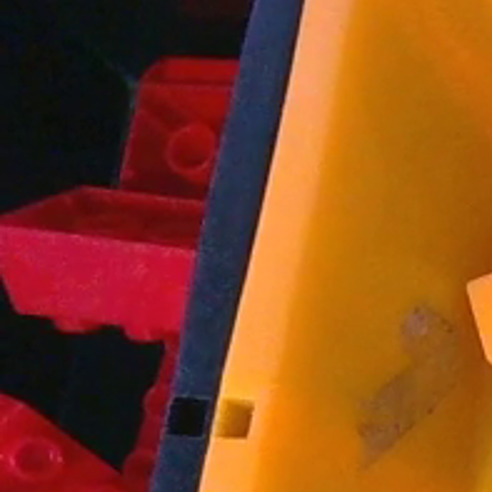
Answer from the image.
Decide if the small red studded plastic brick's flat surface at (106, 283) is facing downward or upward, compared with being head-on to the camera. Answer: Down.
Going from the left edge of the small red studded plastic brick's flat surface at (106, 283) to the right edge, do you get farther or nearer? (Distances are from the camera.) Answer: Nearer.
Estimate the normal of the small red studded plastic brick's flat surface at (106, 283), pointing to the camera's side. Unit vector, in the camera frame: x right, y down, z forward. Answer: (-0.55, 0.32, -0.77)
